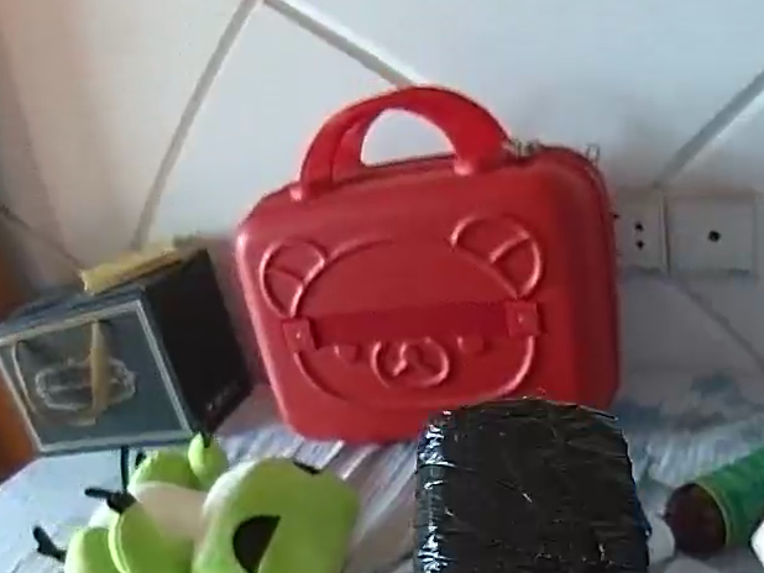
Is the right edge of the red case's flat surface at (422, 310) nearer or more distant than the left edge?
Nearer
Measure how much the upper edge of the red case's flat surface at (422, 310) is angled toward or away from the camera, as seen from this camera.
Toward by 22°
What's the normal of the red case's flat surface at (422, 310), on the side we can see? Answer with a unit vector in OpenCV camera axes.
[-0.35, 0.33, -0.88]
